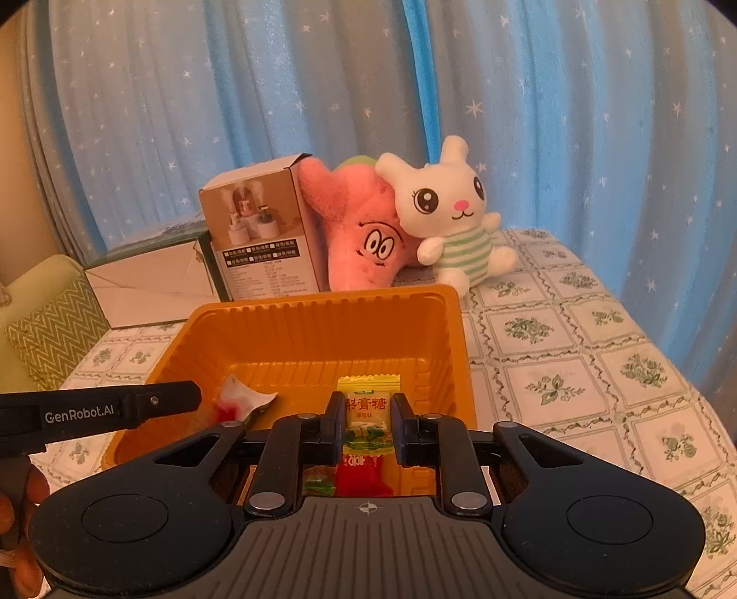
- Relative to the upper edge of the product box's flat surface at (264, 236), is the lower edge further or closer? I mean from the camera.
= further
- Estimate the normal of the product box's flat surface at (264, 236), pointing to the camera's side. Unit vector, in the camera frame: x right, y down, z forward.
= (-0.06, 0.50, -0.86)
